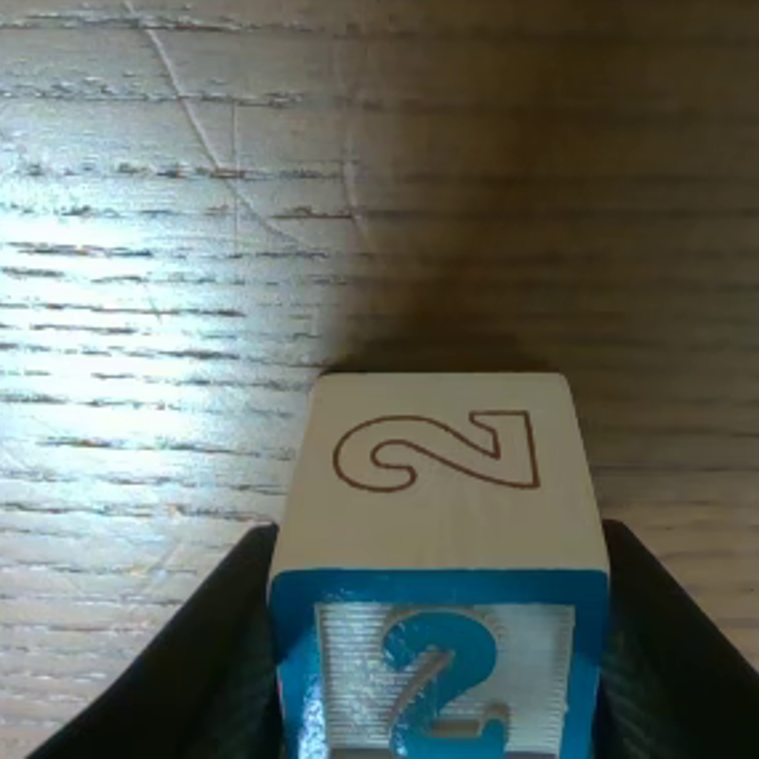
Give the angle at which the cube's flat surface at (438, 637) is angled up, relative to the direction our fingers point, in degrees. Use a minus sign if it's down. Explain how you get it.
Normal (right, down, forward): x=-0.05, y=0.56, z=-0.83
Fingers: x=0.05, y=-0.52, z=0.85
Result: -3
